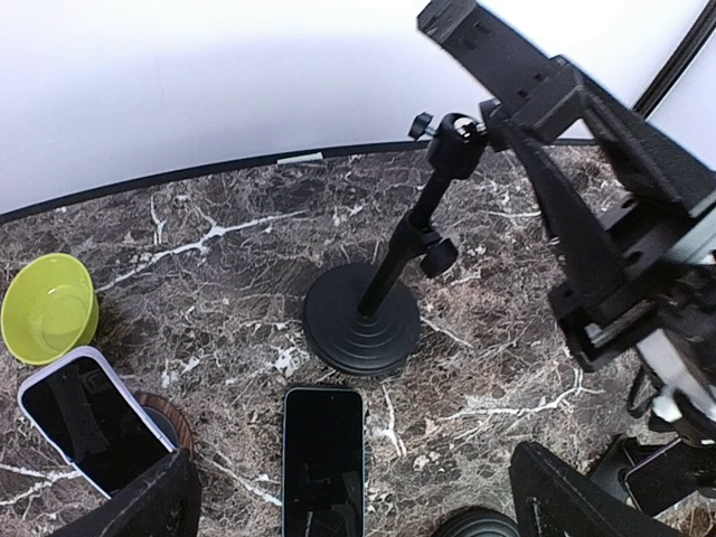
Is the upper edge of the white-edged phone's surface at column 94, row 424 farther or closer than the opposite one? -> closer
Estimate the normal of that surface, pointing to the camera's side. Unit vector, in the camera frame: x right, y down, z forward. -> x=0.54, y=0.23, z=-0.81
